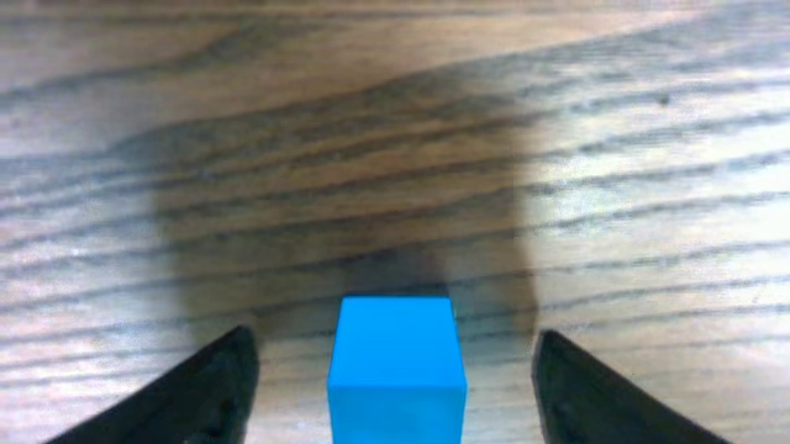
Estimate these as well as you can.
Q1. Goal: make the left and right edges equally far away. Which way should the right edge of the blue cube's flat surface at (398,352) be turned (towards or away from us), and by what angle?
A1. 0°

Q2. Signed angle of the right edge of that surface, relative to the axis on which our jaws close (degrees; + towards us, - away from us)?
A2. -2

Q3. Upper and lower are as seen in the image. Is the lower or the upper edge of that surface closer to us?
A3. Lower

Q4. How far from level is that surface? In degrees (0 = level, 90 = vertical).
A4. 86°

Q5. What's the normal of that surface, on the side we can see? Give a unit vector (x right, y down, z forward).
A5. x=0.00, y=-0.87, z=-0.49

